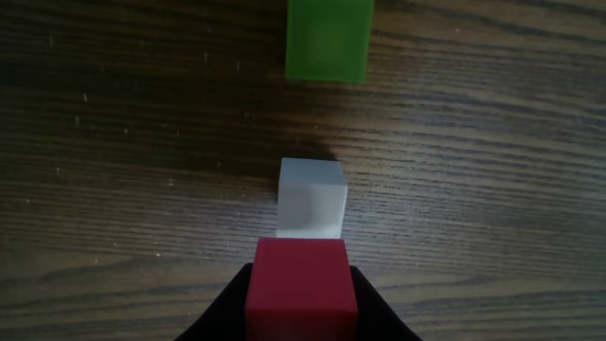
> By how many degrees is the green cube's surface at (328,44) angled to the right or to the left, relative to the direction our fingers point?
Left by 3 deg.
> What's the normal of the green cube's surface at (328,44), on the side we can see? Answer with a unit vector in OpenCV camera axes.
[-0.06, 0.34, -0.94]
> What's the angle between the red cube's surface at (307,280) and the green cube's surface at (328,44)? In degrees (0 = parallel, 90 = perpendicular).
83 deg.
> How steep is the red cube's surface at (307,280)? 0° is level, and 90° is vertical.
84 deg.
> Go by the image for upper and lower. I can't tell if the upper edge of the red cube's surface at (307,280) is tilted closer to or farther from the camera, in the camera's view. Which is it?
Farther.
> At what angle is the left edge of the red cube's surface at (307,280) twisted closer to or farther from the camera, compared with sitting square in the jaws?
Closer by 1 deg.
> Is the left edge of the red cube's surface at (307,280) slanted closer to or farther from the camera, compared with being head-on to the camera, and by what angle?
Closer by 5 deg.
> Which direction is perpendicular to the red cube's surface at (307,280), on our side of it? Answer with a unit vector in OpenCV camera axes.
[0.05, -0.89, -0.46]
